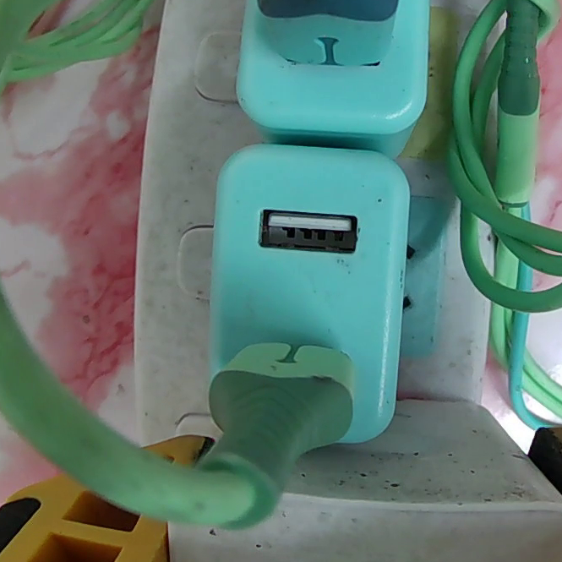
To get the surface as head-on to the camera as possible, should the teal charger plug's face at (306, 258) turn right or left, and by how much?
turn it right by 6°
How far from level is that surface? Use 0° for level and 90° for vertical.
3°
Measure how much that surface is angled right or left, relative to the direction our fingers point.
left by 3°
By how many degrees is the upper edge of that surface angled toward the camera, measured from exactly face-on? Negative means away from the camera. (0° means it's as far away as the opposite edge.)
2
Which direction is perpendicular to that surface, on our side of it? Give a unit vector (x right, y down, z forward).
x=-0.15, y=0.08, z=-0.99
